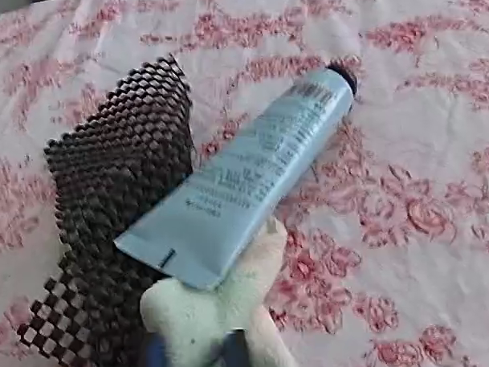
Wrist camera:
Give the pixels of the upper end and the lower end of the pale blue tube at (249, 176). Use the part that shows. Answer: (344, 69) and (154, 283)
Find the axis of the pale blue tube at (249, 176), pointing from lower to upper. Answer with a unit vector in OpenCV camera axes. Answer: x=0.56, y=-0.63, z=0.53
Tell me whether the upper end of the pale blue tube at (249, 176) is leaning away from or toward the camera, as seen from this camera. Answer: Away
